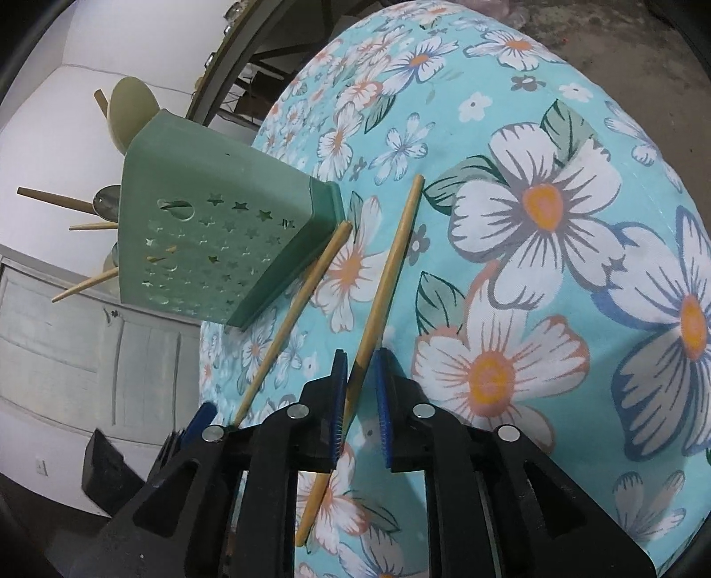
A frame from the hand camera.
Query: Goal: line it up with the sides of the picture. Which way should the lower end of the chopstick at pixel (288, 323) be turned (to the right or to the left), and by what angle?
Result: Turn it 29° right.
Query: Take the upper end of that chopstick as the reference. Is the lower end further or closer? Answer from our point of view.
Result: Further.
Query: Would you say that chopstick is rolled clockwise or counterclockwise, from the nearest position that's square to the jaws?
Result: CW.
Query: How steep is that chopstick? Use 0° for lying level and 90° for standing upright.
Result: 3°.
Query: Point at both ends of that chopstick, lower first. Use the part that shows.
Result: (234, 426) and (348, 221)
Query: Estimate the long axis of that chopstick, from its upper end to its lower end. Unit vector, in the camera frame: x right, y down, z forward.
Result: (-0.53, 0.80, 0.30)
